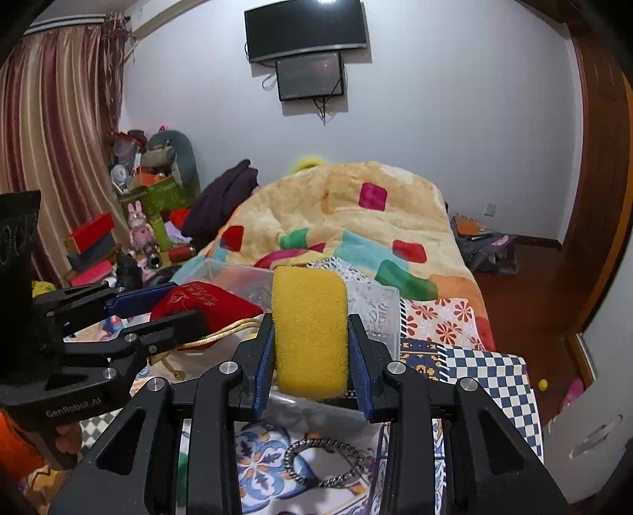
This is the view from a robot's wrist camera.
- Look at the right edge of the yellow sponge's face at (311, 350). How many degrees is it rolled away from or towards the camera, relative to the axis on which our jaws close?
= 2 degrees away from the camera
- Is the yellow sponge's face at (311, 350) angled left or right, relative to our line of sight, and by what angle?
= 3 degrees right
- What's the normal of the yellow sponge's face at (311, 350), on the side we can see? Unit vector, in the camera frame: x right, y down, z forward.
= (0.07, -0.30, -0.95)
